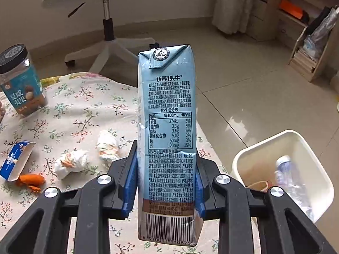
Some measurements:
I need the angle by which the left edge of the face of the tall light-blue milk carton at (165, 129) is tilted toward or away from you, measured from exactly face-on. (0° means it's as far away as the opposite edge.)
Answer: Away by 10°.
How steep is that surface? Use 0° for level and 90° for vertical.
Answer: 34°.
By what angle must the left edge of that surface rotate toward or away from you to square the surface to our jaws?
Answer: Turn it toward me by 12°.
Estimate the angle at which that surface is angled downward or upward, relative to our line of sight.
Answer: Up by 4°.
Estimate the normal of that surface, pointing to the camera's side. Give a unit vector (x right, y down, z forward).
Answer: x=-0.16, y=-0.08, z=-0.98
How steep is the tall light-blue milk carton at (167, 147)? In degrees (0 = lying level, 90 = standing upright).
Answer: 31°.
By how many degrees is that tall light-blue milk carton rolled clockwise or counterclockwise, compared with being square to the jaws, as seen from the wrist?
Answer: CCW by 1°.
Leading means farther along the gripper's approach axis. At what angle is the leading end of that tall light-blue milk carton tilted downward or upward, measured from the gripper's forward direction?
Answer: Up by 61°.
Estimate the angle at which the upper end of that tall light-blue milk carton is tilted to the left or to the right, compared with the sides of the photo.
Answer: Left by 1°.
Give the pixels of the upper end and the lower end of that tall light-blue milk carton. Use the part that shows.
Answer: (166, 45) and (168, 247)
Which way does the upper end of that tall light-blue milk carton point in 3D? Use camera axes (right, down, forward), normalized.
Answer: x=-0.01, y=-1.00, z=0.10
